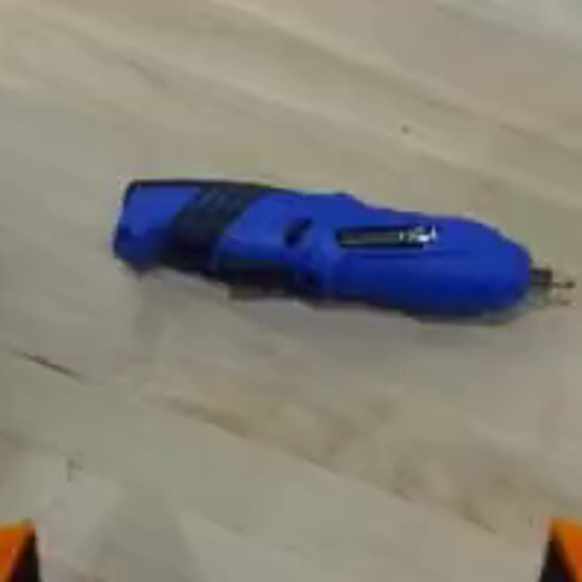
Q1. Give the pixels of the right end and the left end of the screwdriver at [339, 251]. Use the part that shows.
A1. [564, 289] and [118, 214]

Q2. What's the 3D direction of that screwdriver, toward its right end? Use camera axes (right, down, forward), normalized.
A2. x=0.99, y=0.17, z=-0.02

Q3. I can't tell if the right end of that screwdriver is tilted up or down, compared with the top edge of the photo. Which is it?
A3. Down

